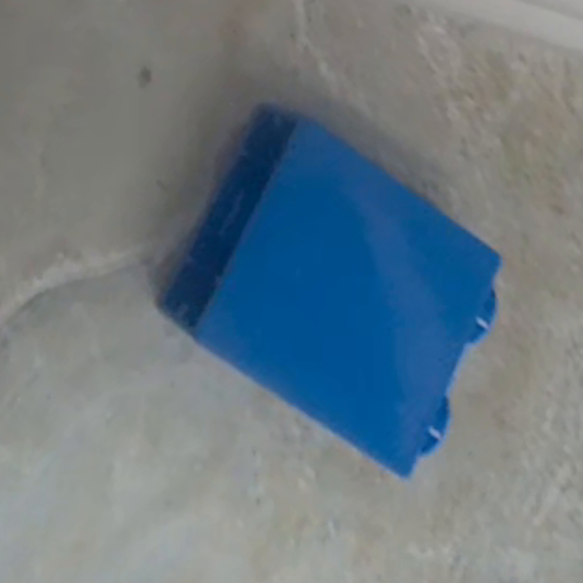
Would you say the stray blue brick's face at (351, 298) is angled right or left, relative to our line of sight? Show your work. Normal (right, down, forward): (0.41, 0.21, -0.89)
Result: Right.
